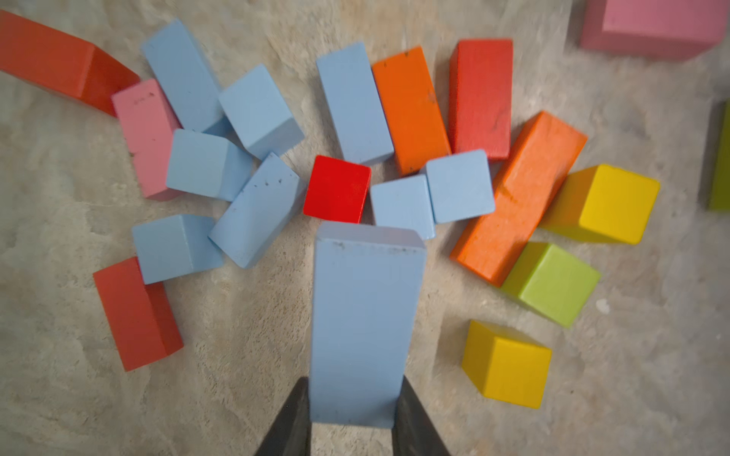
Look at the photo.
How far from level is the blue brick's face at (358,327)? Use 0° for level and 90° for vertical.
16 deg
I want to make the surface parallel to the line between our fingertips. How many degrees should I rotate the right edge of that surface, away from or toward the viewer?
turn it 2 deg away from the viewer
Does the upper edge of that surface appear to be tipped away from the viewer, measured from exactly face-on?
no
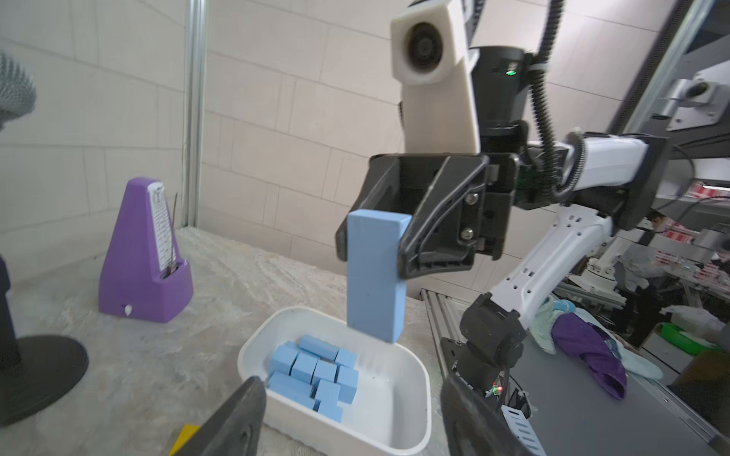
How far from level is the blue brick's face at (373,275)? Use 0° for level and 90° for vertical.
88 deg
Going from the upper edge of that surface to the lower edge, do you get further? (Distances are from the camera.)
yes
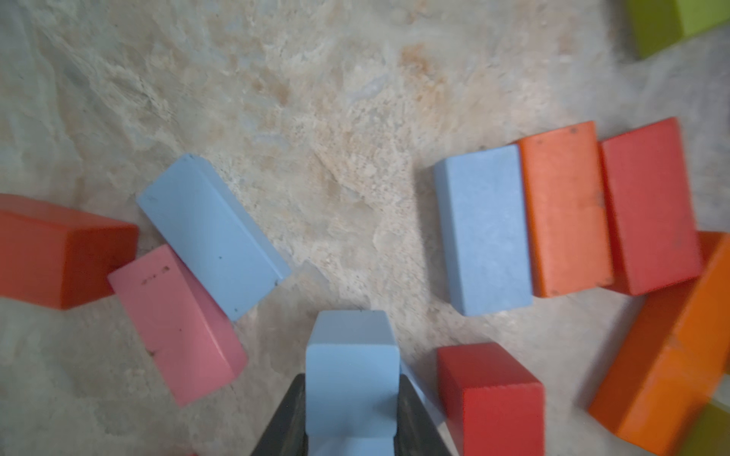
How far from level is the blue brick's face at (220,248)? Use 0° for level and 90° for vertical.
2 deg
